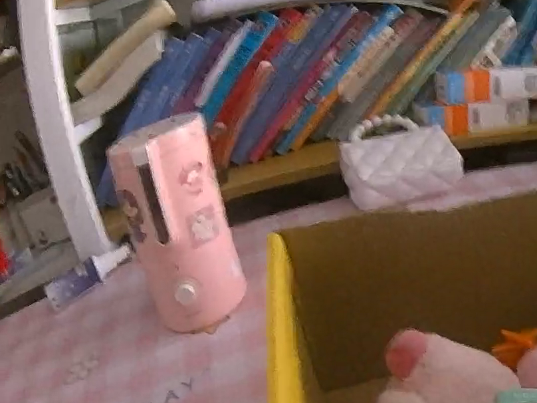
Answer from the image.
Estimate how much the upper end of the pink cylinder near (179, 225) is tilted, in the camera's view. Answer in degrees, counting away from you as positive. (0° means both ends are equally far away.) -20
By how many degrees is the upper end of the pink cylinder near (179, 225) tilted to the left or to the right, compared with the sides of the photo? 16 degrees left
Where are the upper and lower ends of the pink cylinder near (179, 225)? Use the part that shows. (155, 123) and (213, 325)
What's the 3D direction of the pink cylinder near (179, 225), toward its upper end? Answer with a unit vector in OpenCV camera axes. [-0.22, -0.91, -0.34]
